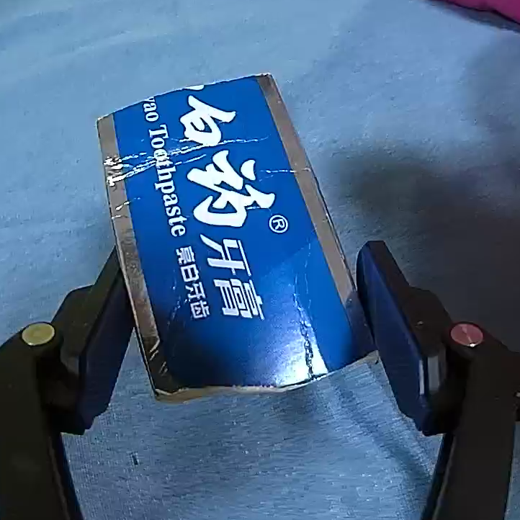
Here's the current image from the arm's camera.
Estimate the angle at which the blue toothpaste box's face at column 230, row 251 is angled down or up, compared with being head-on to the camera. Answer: 17° up.
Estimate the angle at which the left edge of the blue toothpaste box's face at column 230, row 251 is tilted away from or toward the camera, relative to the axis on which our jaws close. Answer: 5° toward the camera.
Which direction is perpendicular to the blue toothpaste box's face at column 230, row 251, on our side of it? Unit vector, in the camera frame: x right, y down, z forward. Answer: x=0.12, y=-0.27, z=-0.95
